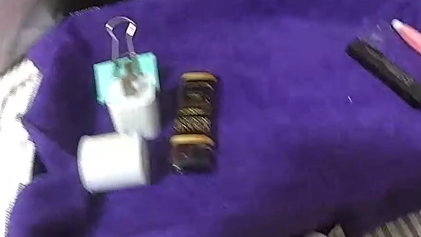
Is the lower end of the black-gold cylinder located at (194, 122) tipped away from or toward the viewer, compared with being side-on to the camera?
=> Toward
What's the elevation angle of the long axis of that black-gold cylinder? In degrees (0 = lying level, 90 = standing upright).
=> 1 degree
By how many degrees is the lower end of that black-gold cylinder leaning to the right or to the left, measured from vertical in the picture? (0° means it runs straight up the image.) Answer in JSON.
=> {"direction": "left", "degrees": 4}
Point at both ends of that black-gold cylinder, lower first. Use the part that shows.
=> (191, 173) and (199, 71)
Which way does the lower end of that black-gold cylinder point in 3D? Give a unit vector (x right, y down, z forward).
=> x=-0.02, y=0.71, z=-0.70
